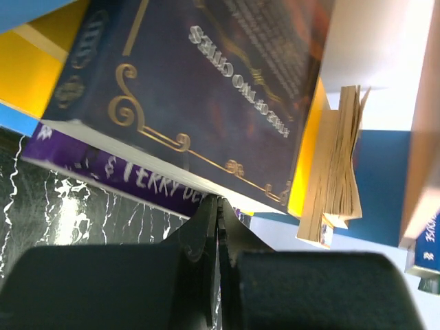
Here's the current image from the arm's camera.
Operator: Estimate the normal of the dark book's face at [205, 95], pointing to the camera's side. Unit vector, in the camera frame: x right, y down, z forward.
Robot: x=0.76, y=0.09, z=-0.64
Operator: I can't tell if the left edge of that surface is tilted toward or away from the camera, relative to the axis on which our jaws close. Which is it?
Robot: Toward.
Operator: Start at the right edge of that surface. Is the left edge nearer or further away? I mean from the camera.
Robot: Nearer.
